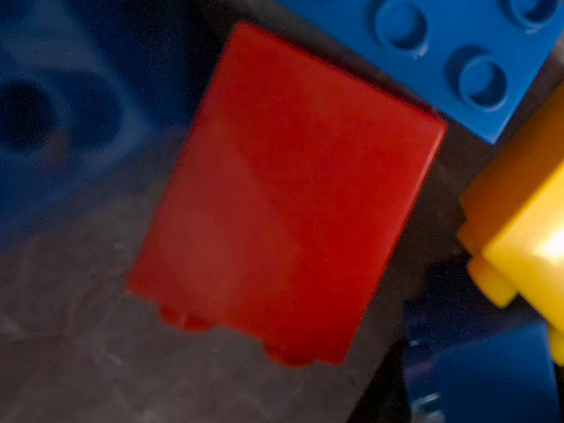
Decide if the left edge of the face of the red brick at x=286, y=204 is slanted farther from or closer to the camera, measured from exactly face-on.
farther from the camera
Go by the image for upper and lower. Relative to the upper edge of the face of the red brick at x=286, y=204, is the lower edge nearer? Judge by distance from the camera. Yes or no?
no
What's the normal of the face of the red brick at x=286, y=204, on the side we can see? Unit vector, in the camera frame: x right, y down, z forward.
(-0.26, 0.27, -0.93)
